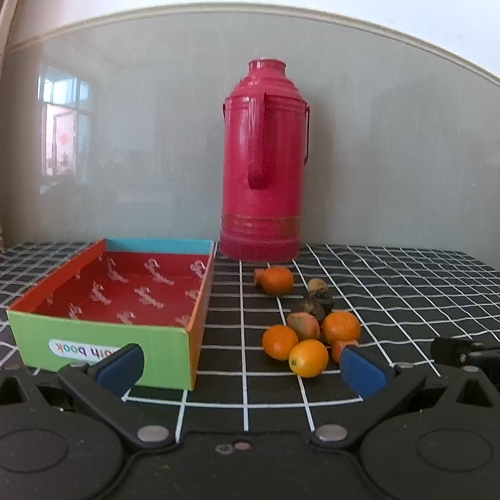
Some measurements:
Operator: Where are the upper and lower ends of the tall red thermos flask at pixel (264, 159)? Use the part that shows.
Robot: (269, 58) and (258, 262)
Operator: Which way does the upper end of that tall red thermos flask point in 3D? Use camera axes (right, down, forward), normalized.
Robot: (0.05, -0.95, -0.32)
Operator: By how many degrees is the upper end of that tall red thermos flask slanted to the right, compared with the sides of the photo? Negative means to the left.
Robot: 3
